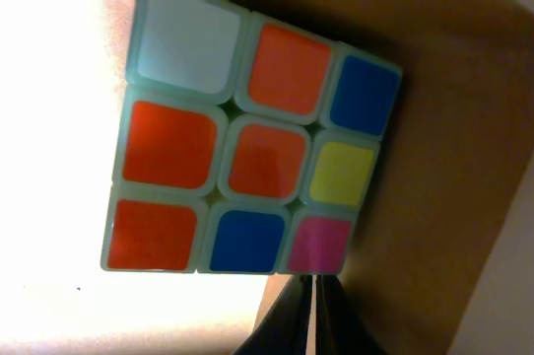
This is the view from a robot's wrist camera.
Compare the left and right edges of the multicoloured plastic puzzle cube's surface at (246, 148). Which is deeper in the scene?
Right.
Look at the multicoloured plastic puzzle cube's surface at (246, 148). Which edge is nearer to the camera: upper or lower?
Upper.
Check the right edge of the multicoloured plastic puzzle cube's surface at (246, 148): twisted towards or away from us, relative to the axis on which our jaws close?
Away.
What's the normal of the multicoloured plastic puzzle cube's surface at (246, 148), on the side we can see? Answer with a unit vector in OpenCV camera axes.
[0.24, 0.30, -0.92]
